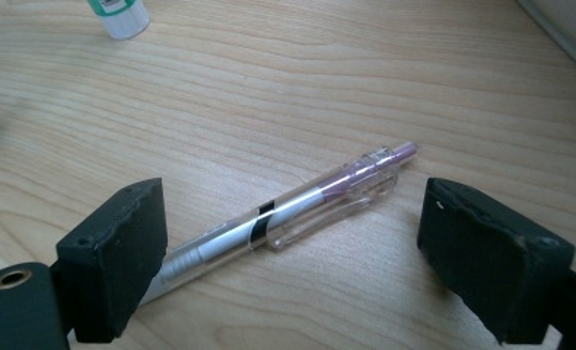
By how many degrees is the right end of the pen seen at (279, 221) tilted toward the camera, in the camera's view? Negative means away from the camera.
-8
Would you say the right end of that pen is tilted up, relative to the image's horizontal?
yes
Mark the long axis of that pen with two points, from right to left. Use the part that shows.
(421, 154) and (134, 289)
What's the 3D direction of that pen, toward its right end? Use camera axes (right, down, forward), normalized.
[0.89, -0.41, 0.20]
